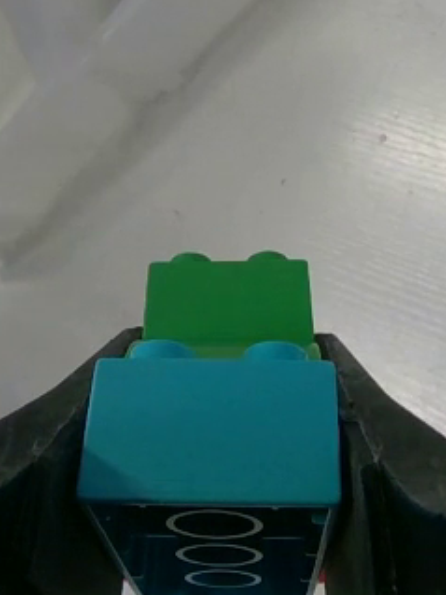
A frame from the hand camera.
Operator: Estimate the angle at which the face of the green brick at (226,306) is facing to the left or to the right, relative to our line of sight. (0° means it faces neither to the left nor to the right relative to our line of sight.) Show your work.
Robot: Normal (right, down, forward): x=-0.05, y=-0.56, z=-0.83
Result: 3 deg to the left.
